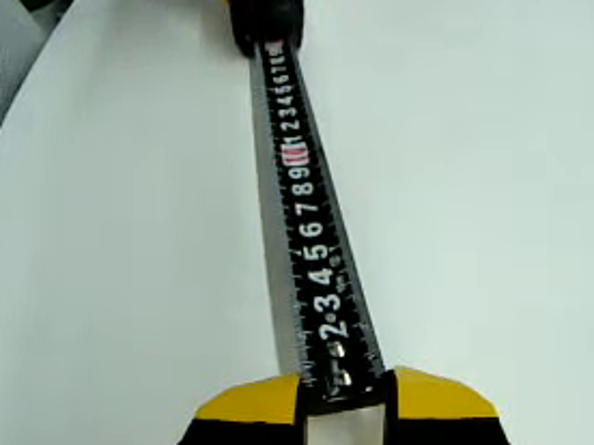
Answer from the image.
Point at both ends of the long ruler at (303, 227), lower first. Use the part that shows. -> (344, 410) and (269, 43)
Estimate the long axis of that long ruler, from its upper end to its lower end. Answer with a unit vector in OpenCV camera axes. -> (0.14, 0.73, -0.67)
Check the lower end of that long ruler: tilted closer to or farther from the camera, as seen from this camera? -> closer
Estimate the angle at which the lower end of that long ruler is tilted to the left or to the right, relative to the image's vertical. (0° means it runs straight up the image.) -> 12 degrees right
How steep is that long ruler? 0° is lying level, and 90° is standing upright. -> 6 degrees
